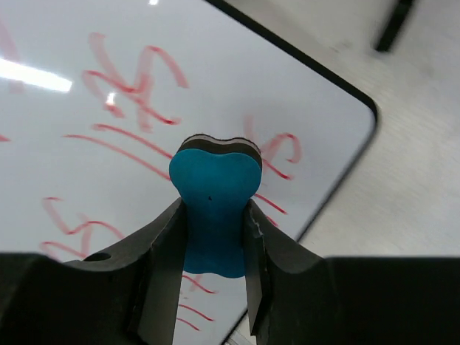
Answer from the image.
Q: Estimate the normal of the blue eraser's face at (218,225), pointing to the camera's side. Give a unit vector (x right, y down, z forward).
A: [-0.03, 0.51, -0.86]
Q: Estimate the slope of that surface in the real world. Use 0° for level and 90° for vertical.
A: 29°
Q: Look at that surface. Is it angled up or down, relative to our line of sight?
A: down
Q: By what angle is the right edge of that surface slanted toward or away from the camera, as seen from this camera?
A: 5° toward
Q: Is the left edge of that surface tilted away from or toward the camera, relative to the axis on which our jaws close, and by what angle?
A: 2° away
